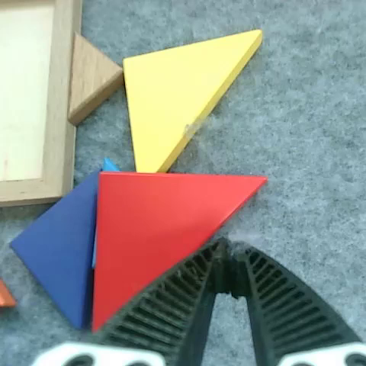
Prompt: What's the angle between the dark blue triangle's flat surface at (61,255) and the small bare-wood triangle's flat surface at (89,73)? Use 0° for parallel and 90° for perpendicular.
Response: 2°

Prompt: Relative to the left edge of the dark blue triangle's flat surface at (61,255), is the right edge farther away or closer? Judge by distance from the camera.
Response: Closer

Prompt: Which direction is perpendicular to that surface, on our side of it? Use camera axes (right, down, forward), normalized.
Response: x=-0.16, y=-0.28, z=-0.95

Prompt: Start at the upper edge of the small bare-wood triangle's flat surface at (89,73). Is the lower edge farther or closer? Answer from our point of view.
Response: Closer

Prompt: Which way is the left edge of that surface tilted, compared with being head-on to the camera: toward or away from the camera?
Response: Away

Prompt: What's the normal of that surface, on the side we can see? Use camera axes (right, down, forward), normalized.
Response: x=-0.20, y=-0.28, z=-0.94

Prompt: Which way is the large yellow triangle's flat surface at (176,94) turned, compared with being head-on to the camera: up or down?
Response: Up

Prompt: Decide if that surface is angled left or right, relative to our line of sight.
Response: Left

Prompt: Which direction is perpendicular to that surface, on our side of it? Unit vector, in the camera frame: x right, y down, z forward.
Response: x=-0.21, y=-0.26, z=-0.94

